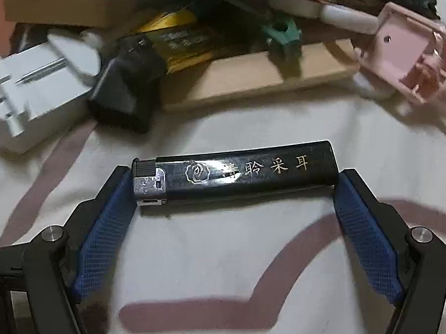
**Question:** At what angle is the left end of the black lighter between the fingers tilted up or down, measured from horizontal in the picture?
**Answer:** Down by 7 degrees

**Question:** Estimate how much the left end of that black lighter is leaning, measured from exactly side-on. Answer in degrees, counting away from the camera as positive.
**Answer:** -8

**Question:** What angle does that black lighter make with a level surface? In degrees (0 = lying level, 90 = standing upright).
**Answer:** 2 degrees

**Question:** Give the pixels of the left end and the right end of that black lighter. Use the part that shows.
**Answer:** (132, 183) and (337, 160)

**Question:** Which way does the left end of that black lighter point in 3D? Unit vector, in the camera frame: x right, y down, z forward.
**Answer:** [-0.99, 0.11, -0.09]

